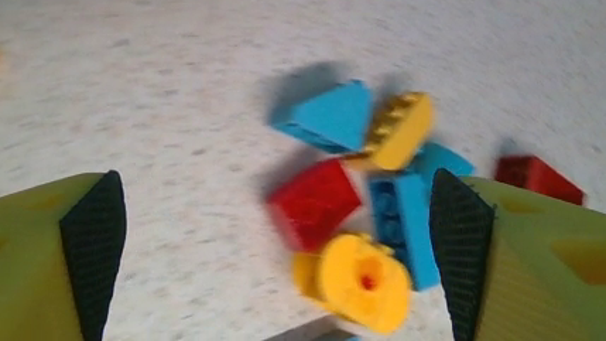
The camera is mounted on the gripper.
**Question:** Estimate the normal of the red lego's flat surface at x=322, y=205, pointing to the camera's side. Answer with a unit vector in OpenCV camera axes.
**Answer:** [0.45, -0.03, -0.89]

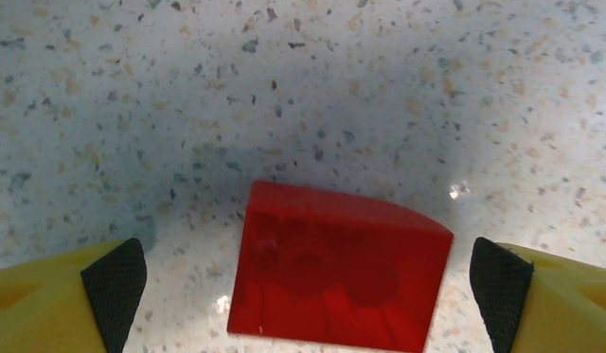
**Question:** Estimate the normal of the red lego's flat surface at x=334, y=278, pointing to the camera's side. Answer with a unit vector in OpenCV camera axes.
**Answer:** [0.10, 0.30, -0.95]

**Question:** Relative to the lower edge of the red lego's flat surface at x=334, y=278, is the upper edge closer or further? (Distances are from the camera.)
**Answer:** closer

